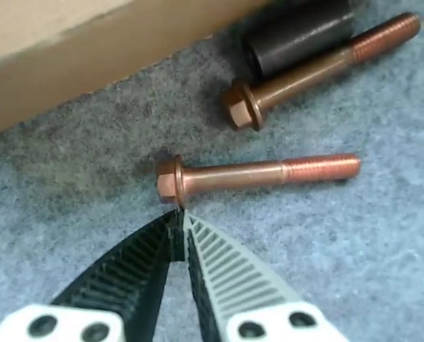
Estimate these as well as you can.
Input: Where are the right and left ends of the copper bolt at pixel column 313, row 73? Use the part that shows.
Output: column 419, row 21 and column 227, row 115
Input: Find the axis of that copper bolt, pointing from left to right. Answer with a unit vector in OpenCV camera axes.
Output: (0.89, -0.45, 0.10)
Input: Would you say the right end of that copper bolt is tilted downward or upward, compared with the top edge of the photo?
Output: up
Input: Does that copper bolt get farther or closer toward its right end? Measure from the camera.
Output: farther
